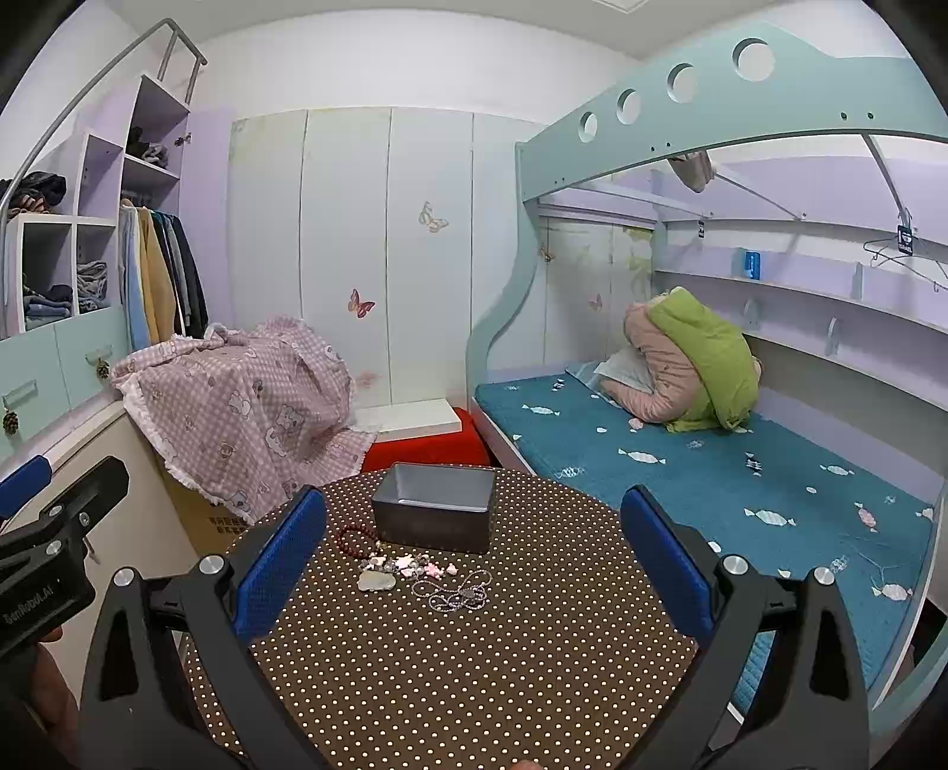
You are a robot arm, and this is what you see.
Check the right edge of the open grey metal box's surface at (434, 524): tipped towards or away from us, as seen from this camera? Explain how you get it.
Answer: Normal (right, down, forward): x=-0.15, y=0.29, z=-0.95
Result: Towards
